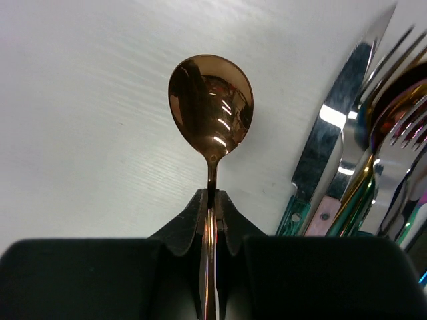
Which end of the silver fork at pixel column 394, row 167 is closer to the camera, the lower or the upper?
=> the upper end
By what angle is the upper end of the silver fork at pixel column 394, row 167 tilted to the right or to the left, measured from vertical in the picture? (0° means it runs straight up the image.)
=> 21° to the right
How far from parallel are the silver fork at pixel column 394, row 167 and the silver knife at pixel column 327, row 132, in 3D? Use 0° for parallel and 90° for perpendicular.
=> 10°
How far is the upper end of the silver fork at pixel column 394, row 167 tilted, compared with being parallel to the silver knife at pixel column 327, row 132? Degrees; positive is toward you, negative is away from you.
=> 9
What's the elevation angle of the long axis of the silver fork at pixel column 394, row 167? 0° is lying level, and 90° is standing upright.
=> 2°
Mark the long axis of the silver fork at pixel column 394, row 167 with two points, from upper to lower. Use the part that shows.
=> column 421, row 95 and column 368, row 233
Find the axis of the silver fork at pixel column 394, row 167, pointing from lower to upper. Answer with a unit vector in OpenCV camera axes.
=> [0.13, -0.94, -0.33]
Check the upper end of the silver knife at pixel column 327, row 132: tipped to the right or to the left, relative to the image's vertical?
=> to the right
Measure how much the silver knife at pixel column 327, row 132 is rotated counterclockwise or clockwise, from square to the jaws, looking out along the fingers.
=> 21° clockwise
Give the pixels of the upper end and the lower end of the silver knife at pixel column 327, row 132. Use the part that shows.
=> column 383, row 3 and column 281, row 237
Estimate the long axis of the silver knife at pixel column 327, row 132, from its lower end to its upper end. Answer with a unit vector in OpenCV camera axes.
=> [0.30, -0.92, -0.26]
